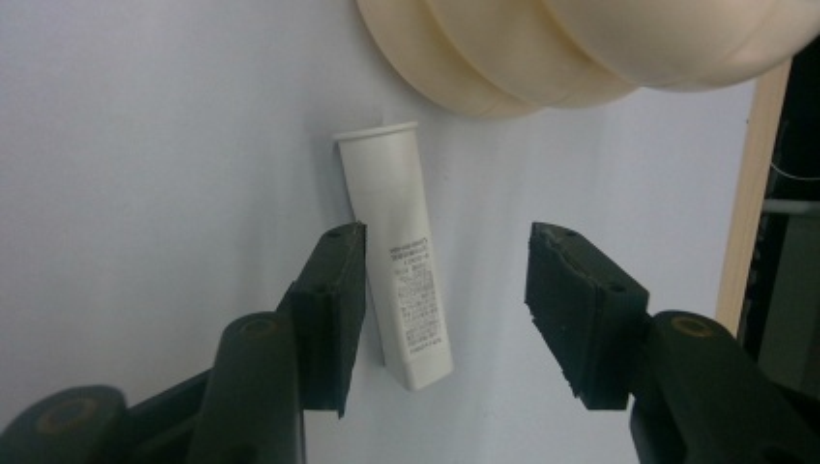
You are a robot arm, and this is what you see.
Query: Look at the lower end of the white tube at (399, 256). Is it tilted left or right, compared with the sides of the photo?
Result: Right
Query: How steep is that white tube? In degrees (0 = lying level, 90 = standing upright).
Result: 4 degrees
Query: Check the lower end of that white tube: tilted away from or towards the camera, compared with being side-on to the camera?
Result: Away
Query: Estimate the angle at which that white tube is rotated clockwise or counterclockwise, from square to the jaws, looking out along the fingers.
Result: Counterclockwise by 8 degrees
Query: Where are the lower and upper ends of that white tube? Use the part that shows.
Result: (418, 389) and (381, 128)
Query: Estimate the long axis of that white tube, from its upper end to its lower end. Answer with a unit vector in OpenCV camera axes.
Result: [0.13, 0.95, 0.30]
